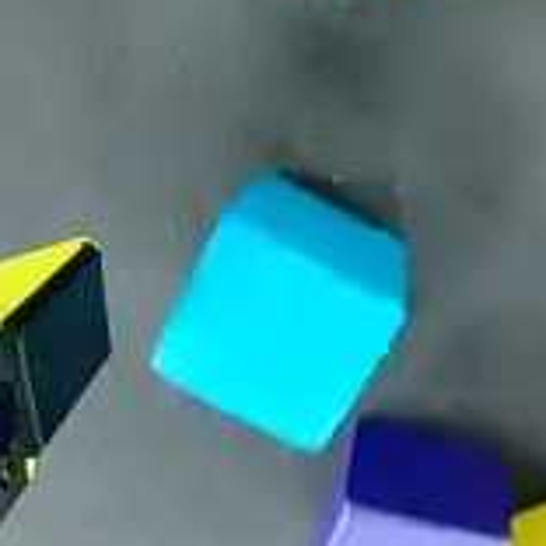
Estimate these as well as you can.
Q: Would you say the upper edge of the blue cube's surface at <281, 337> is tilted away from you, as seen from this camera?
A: No.
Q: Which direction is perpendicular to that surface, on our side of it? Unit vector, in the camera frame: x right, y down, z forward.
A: x=-0.18, y=0.33, z=-0.93
